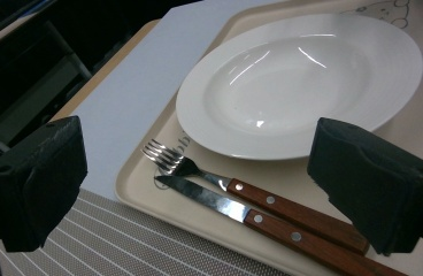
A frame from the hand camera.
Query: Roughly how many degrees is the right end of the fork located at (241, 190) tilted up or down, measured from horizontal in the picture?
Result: down by 23°
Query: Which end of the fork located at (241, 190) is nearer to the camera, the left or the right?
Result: the right end
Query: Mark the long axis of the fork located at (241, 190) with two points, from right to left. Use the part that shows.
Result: (368, 245) and (142, 148)
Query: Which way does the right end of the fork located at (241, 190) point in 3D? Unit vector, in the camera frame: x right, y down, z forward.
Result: x=0.76, y=0.22, z=-0.62
